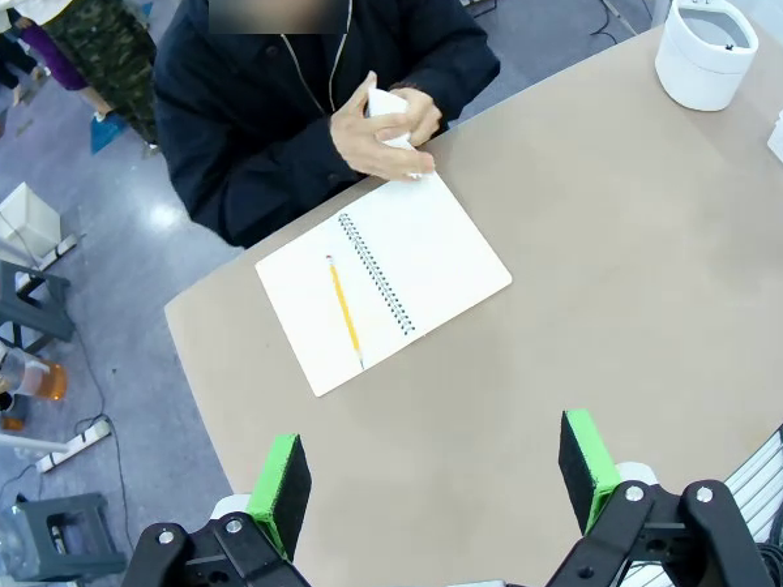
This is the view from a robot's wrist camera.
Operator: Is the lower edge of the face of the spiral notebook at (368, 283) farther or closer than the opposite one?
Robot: Closer
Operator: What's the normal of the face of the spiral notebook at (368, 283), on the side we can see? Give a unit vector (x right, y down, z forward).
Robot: (-0.18, -0.30, -0.94)
